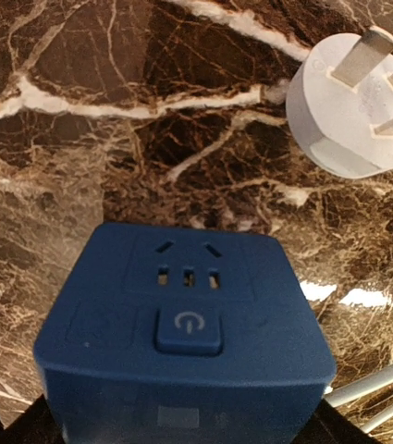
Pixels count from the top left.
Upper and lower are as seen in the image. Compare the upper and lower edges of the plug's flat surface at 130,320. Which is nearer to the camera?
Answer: lower
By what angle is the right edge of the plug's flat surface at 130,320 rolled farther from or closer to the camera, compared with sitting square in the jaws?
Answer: 5 deg farther
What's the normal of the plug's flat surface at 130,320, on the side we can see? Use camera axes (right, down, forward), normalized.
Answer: x=0.10, y=-0.89, z=-0.45
